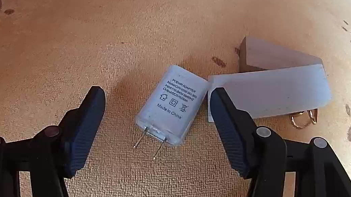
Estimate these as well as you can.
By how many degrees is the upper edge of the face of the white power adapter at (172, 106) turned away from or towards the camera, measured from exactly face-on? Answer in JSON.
{"direction": "away", "degrees": 21}

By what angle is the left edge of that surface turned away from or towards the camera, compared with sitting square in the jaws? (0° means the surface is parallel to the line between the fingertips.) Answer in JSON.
{"direction": "towards", "degrees": 6}

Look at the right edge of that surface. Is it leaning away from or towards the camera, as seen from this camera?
Away

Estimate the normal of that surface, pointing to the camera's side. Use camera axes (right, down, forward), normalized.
x=0.19, y=-0.38, z=-0.91

